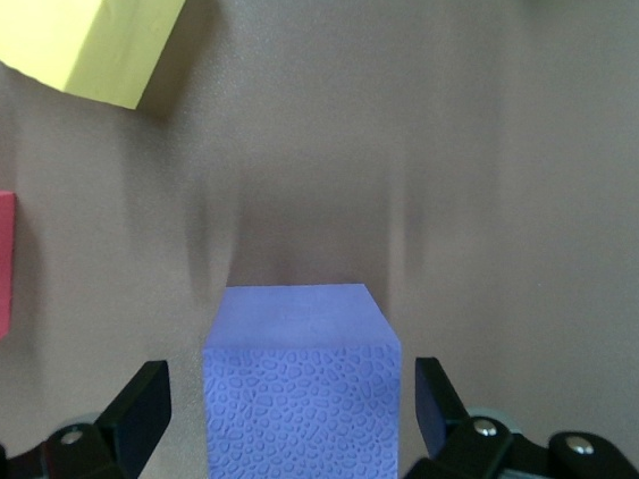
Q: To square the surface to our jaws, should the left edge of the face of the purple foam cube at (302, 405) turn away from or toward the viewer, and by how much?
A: turn it away from the viewer by 4°
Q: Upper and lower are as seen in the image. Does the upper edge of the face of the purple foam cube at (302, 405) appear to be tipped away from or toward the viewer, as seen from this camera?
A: toward
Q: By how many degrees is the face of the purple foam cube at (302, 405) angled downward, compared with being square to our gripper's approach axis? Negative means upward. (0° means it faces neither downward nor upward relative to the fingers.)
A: 0
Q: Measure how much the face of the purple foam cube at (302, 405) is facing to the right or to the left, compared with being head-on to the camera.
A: right by 2°
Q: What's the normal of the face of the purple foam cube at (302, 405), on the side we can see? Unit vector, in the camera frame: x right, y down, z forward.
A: (0.07, 0.19, -0.98)
